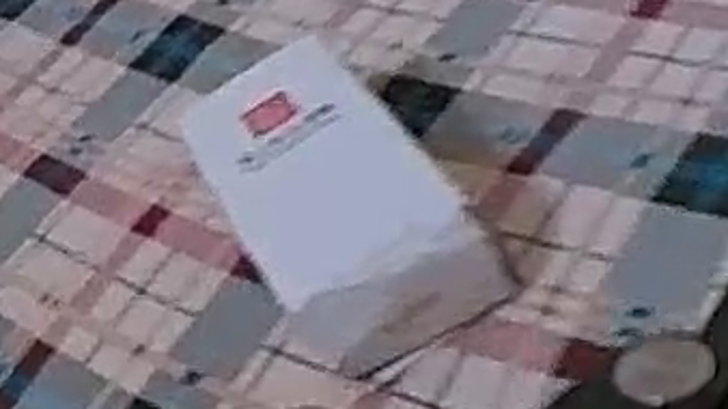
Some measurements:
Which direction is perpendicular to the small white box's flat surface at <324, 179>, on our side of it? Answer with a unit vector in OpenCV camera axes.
[-0.37, -0.70, -0.62]
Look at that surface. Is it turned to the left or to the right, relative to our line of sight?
left
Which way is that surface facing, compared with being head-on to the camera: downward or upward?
up
